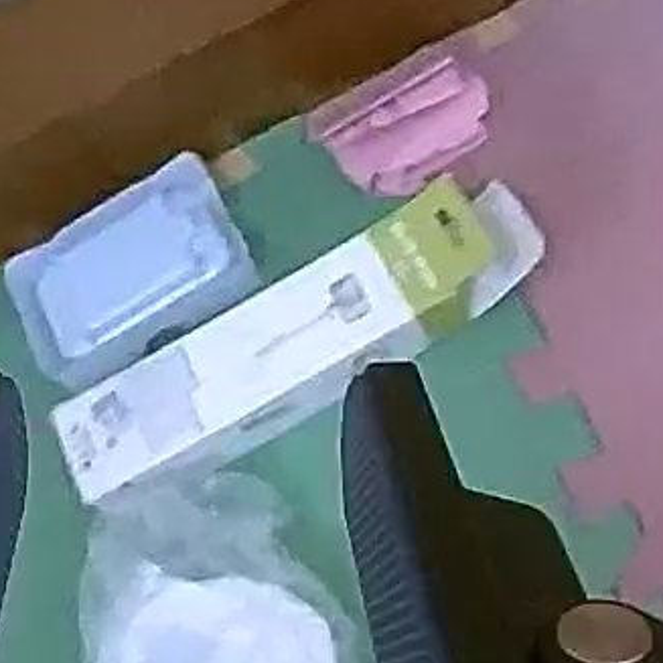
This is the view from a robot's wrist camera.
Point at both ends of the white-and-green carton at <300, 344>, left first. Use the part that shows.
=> <66, 471> and <528, 209>
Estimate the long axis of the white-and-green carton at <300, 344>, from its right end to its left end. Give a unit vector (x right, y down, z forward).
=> x=-0.87, y=0.50, z=0.07
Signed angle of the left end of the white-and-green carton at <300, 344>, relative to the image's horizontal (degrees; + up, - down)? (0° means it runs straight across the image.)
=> -30
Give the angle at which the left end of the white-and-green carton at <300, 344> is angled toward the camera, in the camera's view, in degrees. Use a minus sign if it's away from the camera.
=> -6
